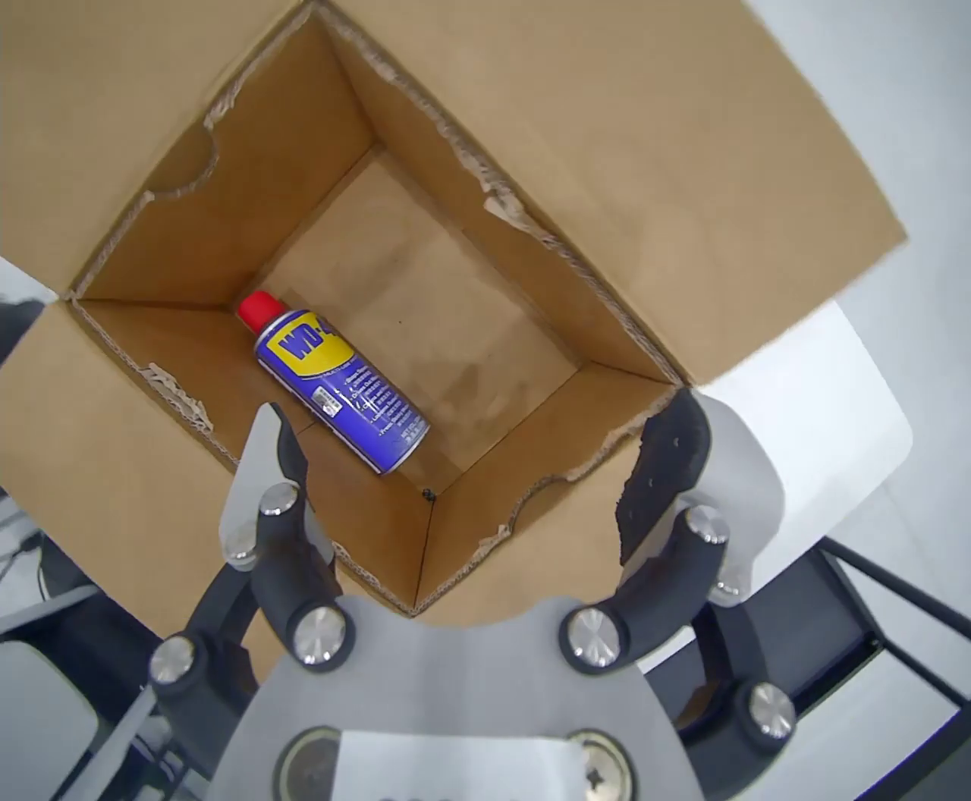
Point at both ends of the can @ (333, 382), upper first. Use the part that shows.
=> (248, 296) and (408, 456)
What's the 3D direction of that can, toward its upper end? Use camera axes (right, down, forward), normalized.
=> [-0.69, -0.71, -0.14]
